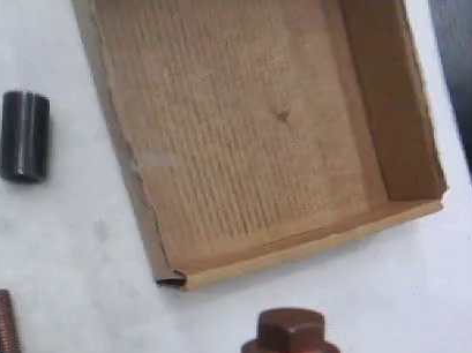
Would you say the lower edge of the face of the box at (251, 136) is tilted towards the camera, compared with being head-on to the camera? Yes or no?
yes
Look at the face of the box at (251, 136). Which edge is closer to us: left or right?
the left edge
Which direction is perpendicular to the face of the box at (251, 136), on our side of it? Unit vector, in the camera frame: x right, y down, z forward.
(0.39, -0.17, -0.90)
